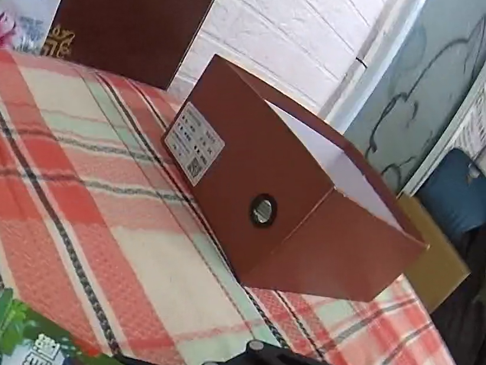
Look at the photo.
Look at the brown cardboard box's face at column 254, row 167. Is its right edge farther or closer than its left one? Closer.
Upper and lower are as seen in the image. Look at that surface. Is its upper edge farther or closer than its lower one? Farther.
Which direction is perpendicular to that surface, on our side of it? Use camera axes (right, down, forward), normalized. [-0.63, -0.21, -0.74]
